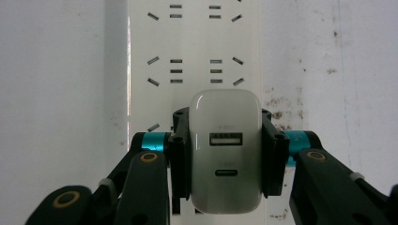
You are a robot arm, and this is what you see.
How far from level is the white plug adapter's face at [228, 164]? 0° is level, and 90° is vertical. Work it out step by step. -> Normal (right, down, forward): [-0.01, 0.01, -1.00]
Up: [0.08, -0.05, -1.00]
Result: 6 deg
